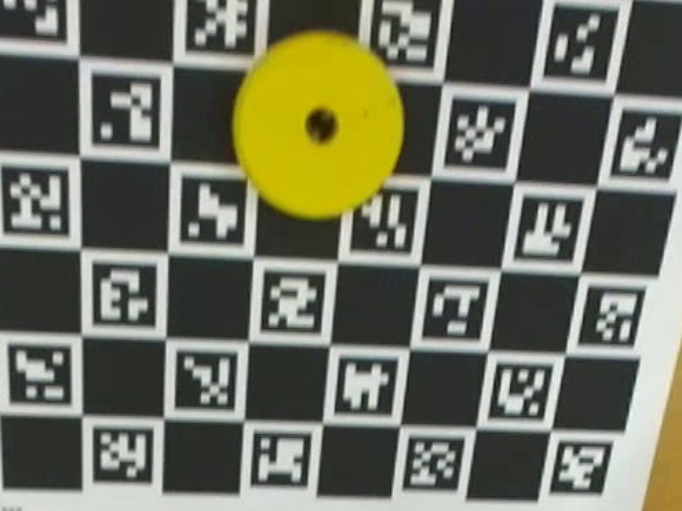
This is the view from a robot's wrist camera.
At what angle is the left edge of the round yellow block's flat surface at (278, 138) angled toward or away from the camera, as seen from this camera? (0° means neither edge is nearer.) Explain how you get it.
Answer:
Normal (right, down, forward): x=0.15, y=0.16, z=-0.98
Result: 5° toward
